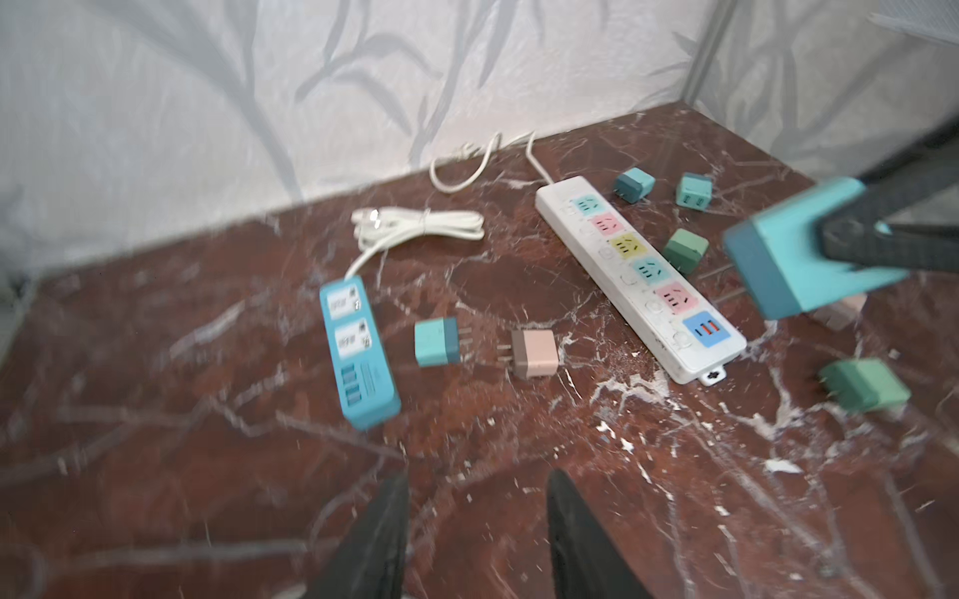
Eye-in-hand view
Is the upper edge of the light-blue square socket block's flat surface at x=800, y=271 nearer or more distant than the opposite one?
Nearer
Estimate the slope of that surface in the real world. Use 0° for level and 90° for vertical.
61 deg
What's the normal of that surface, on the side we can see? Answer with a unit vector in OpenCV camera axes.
x=-0.49, y=0.31, z=-0.82
